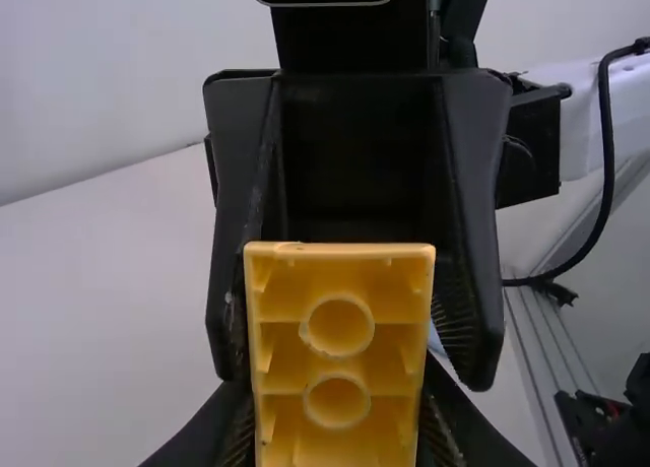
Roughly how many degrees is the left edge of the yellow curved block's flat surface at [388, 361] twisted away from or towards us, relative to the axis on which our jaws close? 1 degree towards.
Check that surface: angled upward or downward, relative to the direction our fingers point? Up.
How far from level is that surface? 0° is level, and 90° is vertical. 76 degrees.
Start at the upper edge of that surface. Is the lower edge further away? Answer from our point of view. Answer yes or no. Yes.
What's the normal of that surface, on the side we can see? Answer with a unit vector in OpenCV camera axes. x=0.00, y=0.23, z=-0.97
